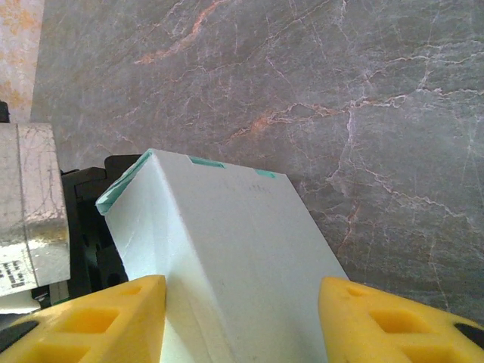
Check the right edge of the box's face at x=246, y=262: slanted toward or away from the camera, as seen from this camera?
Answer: away
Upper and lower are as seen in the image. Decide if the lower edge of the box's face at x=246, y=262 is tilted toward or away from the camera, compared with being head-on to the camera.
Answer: toward
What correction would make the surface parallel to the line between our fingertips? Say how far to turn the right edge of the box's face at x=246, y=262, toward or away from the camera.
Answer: turn it 41° toward the camera
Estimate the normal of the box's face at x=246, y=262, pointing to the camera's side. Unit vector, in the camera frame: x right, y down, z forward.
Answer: [0.65, -0.60, -0.46]
